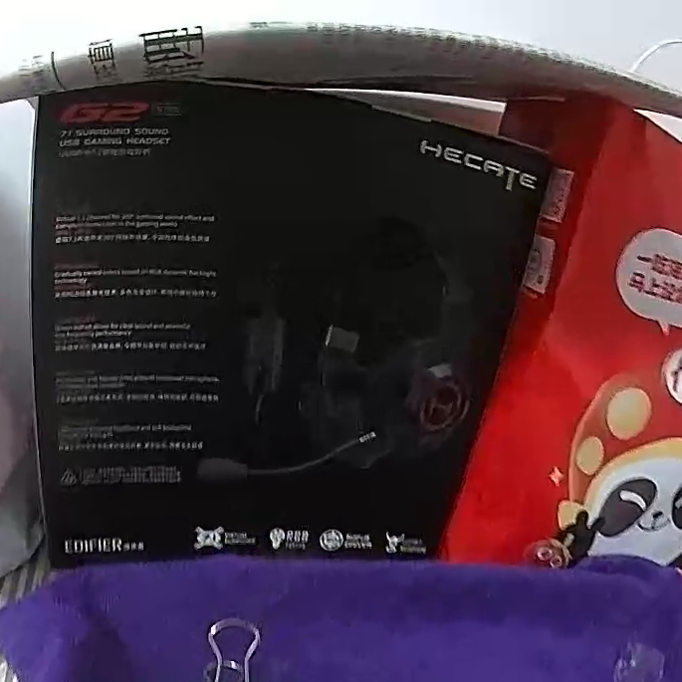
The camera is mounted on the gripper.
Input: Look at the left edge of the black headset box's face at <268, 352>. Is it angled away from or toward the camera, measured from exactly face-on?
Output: Toward the camera.
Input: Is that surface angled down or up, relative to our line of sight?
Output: Down.
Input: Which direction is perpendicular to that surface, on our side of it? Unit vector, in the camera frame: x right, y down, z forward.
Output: (0.26, 0.28, -0.92)
